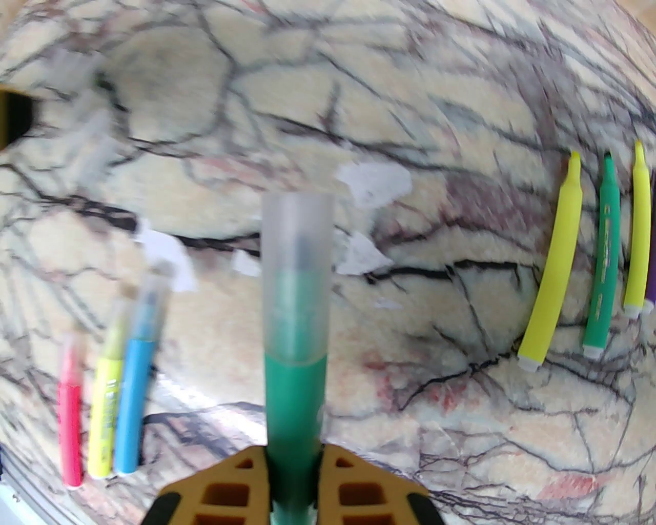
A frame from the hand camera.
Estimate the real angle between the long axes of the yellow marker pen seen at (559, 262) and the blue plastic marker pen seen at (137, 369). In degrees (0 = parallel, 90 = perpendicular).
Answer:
8°
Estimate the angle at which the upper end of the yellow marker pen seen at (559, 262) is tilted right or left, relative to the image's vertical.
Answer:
right by 13°
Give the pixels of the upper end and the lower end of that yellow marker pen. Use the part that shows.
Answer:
(575, 151) and (525, 370)
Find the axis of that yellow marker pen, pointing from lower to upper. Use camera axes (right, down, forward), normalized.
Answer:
(0.35, -0.93, 0.03)
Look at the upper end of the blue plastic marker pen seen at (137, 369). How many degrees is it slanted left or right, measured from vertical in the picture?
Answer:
right by 10°
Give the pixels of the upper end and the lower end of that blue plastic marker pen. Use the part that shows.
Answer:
(161, 261) and (125, 475)
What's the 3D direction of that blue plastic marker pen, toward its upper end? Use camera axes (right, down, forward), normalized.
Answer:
(0.24, -0.96, 0.11)
